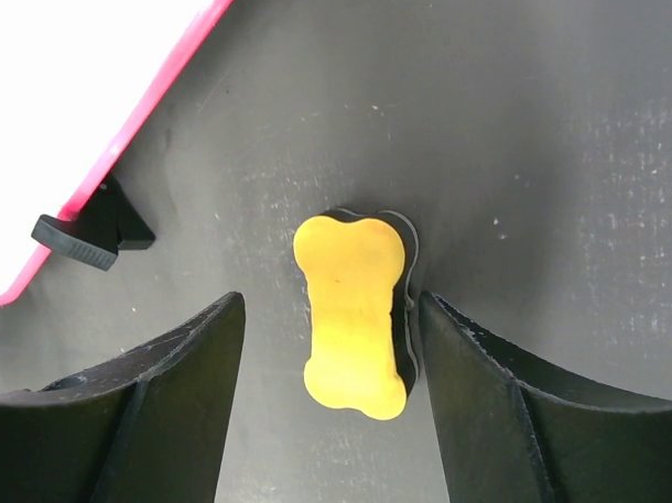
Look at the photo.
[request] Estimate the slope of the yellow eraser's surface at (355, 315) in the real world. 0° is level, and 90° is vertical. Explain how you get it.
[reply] Normal (right, down, forward): (-0.39, 0.25, -0.88)
Up: (-0.41, 0.27, -0.87)
Result: 2°
